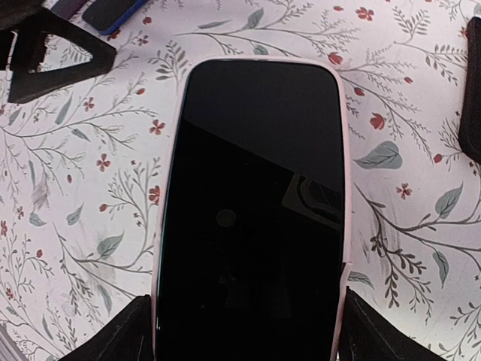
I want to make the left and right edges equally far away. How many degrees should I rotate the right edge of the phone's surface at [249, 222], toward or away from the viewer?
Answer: Turn it away from the viewer by 2°
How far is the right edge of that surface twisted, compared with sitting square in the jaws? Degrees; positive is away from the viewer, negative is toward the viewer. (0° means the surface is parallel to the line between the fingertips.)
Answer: -3
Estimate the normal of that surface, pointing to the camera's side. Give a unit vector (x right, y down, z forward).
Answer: x=-0.07, y=-0.23, z=-0.97
